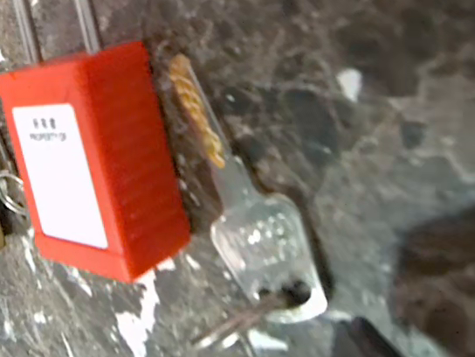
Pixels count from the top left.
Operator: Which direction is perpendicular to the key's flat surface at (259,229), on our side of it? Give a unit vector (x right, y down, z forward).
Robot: x=-0.62, y=0.38, z=-0.69
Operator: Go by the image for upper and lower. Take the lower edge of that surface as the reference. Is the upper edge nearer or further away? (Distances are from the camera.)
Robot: Nearer.
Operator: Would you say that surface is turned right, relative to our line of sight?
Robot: No.
